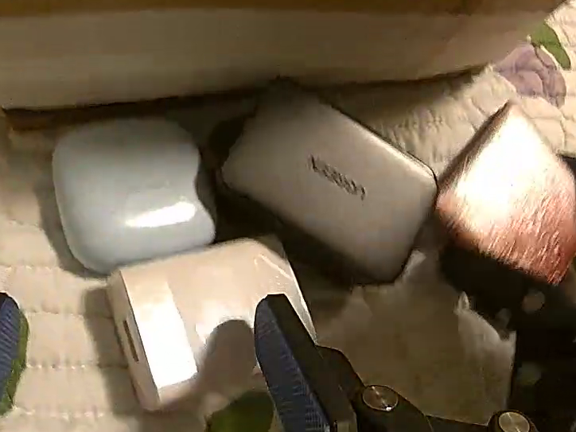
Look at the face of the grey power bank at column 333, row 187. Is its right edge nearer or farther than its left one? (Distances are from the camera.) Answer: farther
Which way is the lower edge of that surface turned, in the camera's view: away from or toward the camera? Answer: toward the camera
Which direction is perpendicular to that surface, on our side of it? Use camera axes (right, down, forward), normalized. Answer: [0.24, -0.15, -0.96]
